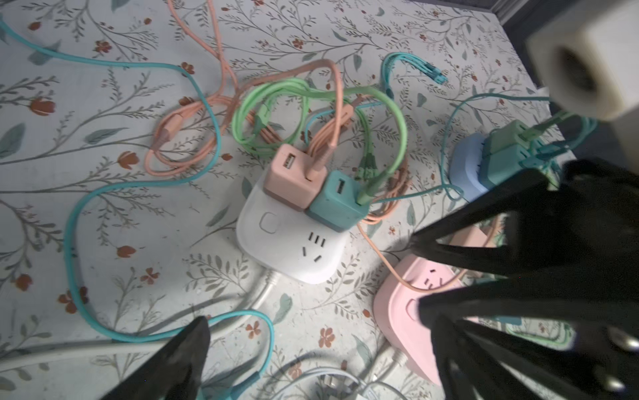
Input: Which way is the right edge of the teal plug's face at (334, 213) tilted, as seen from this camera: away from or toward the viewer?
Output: Toward the viewer.
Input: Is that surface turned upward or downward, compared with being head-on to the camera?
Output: Downward.
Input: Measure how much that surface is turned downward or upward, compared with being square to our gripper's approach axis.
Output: Downward by 30°.
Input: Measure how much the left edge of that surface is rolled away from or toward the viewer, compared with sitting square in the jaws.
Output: Away from the viewer by 19°.
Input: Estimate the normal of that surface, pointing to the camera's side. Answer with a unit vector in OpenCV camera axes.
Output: x=-0.32, y=0.79, z=-0.52
